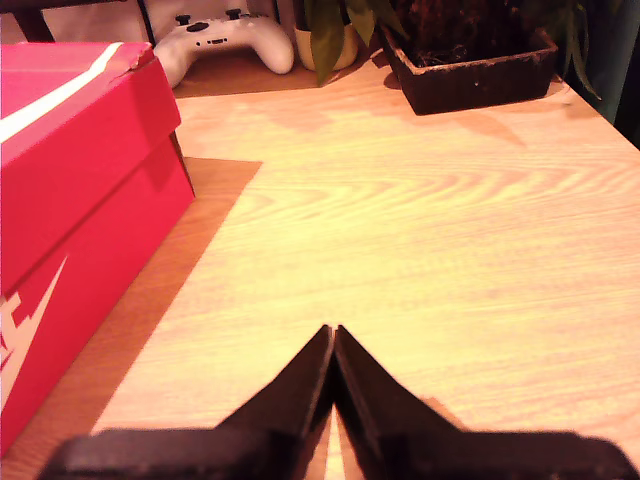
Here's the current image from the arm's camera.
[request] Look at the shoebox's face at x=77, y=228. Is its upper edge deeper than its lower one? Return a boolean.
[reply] false
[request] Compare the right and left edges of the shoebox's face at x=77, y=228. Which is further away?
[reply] right
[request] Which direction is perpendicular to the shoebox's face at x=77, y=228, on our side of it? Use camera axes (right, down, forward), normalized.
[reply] [0.96, 0.18, -0.22]
